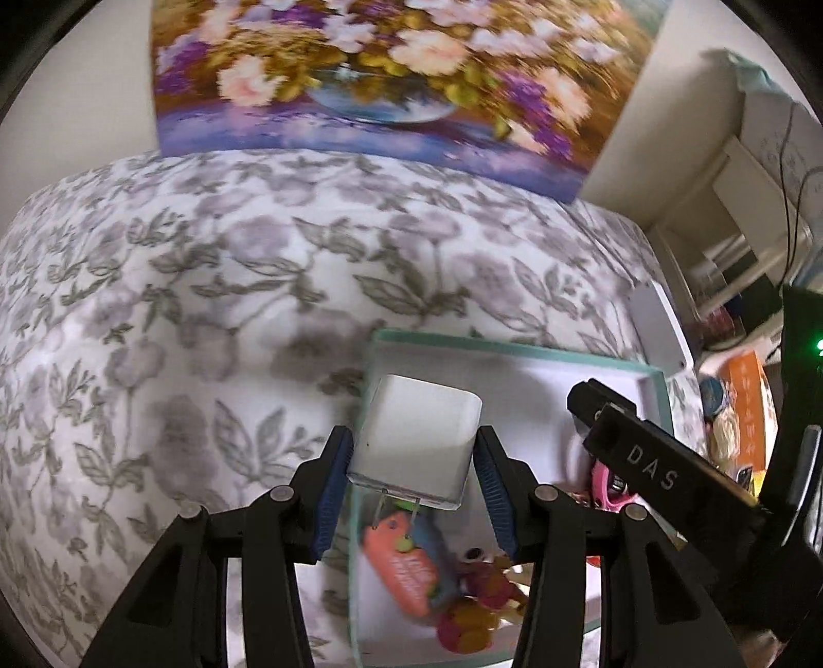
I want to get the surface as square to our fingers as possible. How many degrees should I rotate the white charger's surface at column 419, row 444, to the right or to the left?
turn it 5 degrees to the left
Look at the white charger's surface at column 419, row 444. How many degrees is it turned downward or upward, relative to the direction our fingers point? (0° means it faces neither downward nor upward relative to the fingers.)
36 degrees upward
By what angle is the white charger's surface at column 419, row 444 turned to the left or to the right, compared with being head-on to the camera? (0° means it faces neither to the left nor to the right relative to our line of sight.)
6 degrees to the right
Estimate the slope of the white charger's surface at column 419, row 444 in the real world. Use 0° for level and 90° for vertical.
7 degrees
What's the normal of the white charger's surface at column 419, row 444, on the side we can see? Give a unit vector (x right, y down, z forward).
(0.09, -0.41, -0.91)
